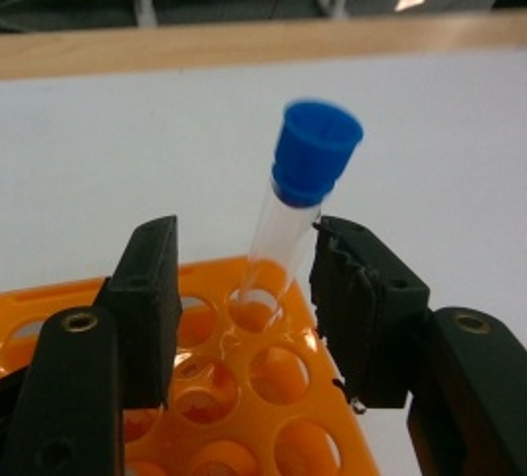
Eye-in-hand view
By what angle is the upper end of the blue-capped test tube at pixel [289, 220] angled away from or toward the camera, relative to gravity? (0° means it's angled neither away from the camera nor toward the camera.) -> 0 degrees
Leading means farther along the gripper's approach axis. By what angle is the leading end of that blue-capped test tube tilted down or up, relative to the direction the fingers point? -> 55 degrees down
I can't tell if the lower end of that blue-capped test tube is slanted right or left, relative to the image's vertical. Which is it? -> Left
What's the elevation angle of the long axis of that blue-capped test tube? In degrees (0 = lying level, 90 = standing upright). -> 89 degrees
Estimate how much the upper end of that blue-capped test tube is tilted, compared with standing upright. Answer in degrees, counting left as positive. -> 0
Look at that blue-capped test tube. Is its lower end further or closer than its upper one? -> Further
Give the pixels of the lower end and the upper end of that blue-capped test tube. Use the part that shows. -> [249, 329] and [330, 104]
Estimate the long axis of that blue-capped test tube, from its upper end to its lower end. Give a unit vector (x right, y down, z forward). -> [-0.18, 0.61, 0.77]
